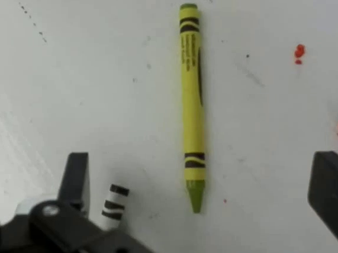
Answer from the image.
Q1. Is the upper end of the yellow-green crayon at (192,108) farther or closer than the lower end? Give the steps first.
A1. Ends: upper (189,3); lower (196,213)
Axis, lower to upper (right, down, forward): [-0.02, -0.99, 0.12]
Result: Farther.

